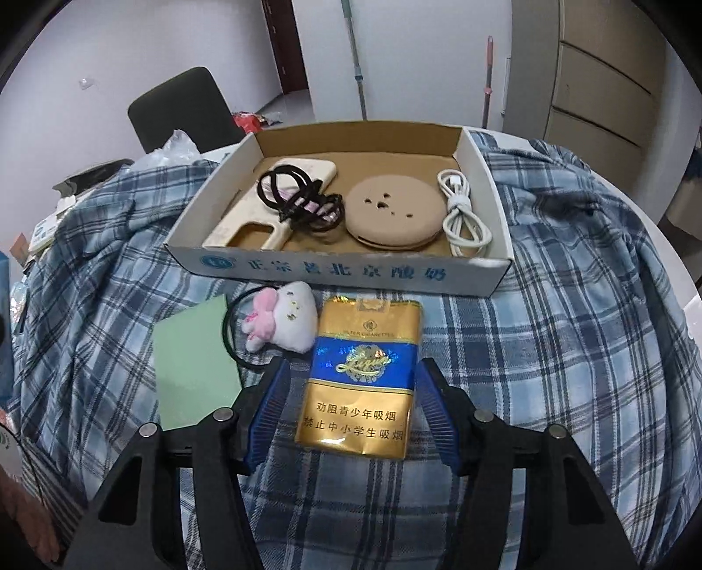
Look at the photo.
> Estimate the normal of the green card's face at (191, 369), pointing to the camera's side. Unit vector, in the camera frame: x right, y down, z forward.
[-0.08, -0.50, -0.86]
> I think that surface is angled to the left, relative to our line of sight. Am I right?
yes
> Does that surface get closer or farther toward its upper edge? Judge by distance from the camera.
farther
